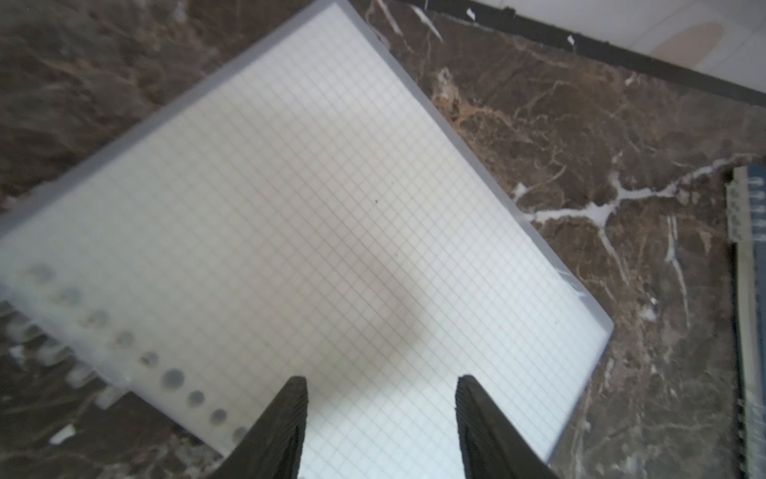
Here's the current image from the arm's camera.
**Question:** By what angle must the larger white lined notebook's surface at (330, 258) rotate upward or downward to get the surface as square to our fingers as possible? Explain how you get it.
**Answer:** Normal (right, down, forward): x=0.29, y=-0.09, z=-0.95
Fingers: x=-0.01, y=-0.46, z=0.89
Result: turn it downward by 32°

